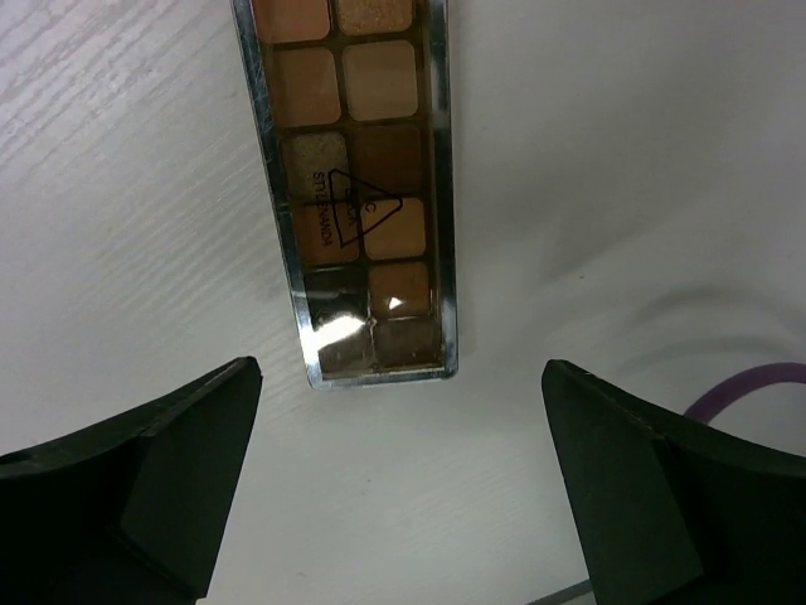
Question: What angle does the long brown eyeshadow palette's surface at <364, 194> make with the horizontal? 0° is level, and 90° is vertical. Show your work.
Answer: Normal (right, down, forward): (0.05, 0.48, -0.87)
Up: (0.06, 0.48, -0.87)
Result: 1 degree

